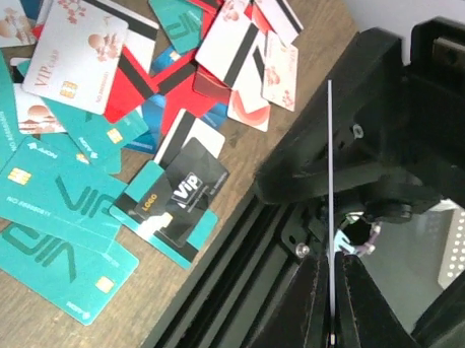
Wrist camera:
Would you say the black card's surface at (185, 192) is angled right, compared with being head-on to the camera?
yes

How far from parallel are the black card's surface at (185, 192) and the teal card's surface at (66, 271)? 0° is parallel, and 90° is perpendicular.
1°

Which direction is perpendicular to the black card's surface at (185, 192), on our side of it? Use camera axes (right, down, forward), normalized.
[0.60, -0.11, -0.79]

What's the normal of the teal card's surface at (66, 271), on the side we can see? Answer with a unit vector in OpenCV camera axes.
[0.58, -0.10, -0.81]

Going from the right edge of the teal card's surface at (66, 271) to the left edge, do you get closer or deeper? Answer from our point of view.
closer

